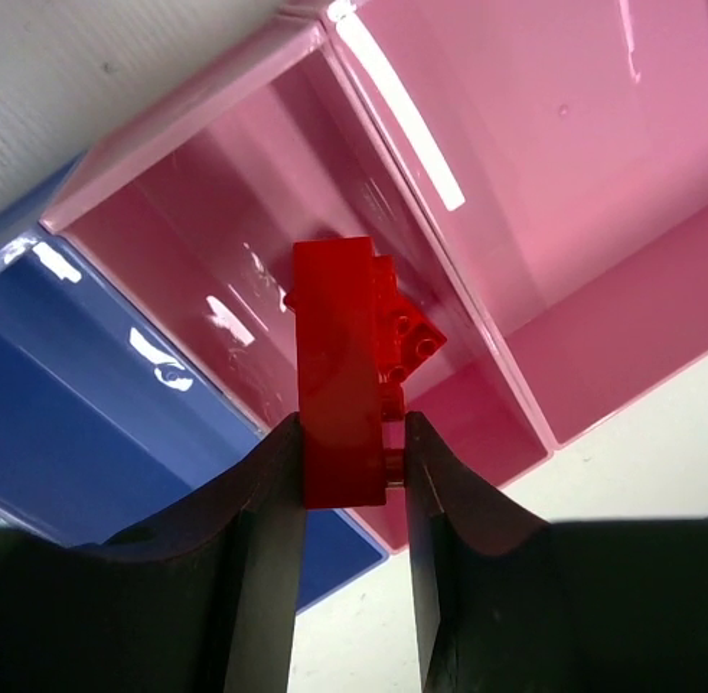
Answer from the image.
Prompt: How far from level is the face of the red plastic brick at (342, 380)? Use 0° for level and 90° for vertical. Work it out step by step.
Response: Normal (right, down, forward): x=-0.10, y=-0.10, z=-0.99
Up: x=0.24, y=0.53, z=-0.81
Result: 43 degrees

